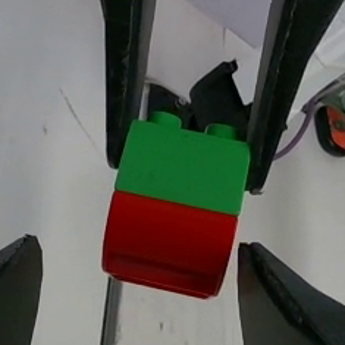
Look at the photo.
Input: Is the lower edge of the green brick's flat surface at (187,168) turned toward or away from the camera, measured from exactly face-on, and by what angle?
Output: Toward the camera by 14°
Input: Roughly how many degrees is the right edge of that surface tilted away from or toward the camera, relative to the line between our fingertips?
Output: Away from the camera by 1°
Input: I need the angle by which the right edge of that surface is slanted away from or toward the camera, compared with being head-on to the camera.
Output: Away from the camera by 3°
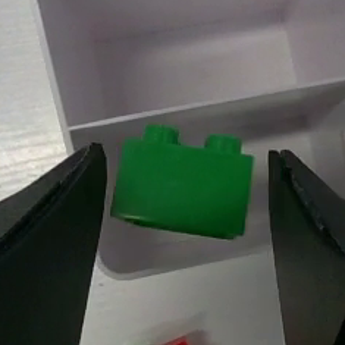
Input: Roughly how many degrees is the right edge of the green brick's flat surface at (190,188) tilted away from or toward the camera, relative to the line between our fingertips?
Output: Toward the camera by 6°
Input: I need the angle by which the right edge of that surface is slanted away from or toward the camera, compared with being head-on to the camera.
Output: Toward the camera by 8°
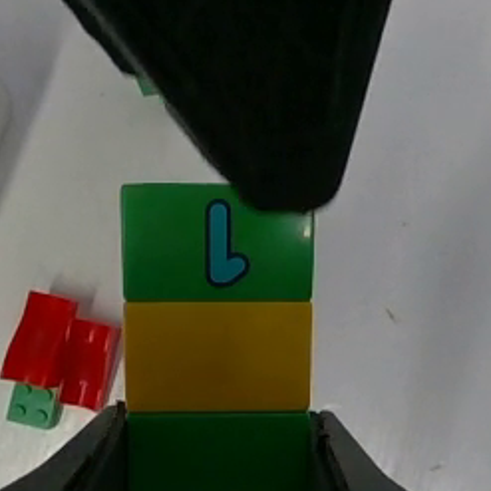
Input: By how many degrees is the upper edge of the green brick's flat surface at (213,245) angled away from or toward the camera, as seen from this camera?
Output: Toward the camera by 4°
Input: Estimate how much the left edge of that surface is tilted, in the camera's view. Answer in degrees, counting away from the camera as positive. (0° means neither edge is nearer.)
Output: -1
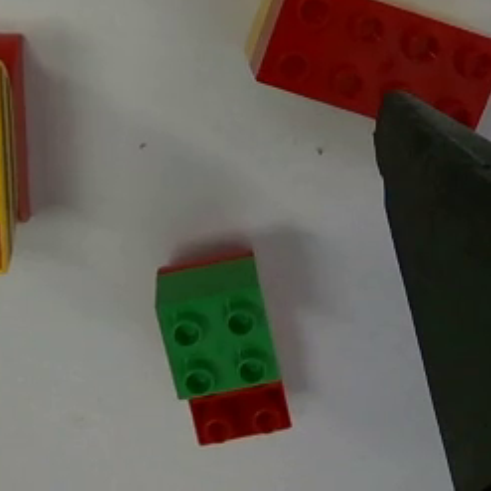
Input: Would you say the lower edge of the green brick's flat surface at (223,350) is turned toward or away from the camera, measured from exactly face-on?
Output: Away from the camera
